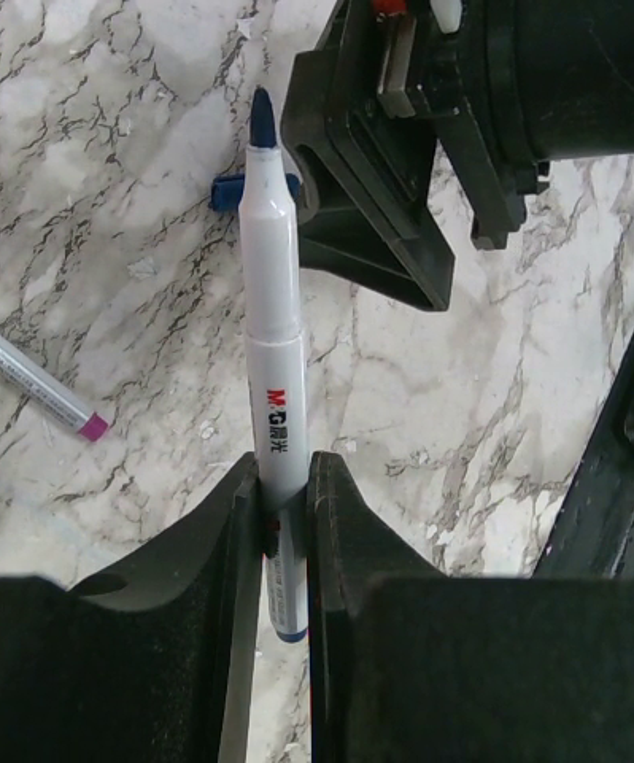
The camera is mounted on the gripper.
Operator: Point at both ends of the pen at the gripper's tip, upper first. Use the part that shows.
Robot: (260,88) and (294,641)
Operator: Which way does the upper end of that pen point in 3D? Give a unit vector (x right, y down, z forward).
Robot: (-0.02, -0.83, -0.56)
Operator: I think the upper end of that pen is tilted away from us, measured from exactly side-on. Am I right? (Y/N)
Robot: N
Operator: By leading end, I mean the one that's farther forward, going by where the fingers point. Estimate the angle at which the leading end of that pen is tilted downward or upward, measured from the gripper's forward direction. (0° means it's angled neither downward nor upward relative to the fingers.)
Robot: Up by 75°
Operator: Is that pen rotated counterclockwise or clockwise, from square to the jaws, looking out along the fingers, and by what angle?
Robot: CCW by 1°
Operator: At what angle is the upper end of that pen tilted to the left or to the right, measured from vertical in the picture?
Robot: Left by 4°
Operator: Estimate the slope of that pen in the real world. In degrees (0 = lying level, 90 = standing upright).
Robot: 31°
